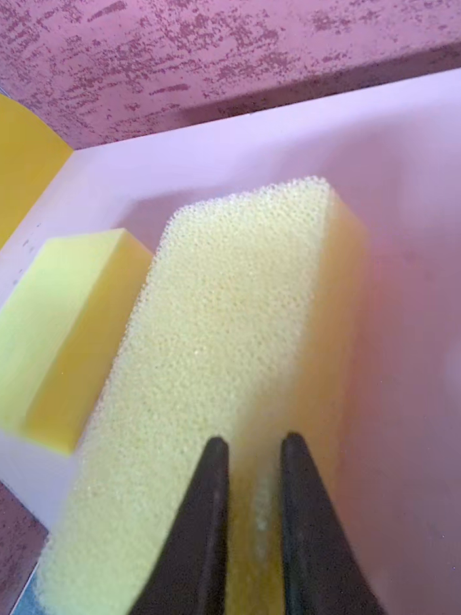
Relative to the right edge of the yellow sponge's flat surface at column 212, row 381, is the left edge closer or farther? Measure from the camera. Farther
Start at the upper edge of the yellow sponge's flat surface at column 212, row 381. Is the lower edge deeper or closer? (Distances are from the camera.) Closer
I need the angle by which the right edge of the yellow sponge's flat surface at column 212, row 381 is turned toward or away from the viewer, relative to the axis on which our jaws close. 33 degrees toward
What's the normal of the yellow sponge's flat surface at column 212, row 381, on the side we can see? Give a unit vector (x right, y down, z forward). (-0.56, -0.42, -0.71)
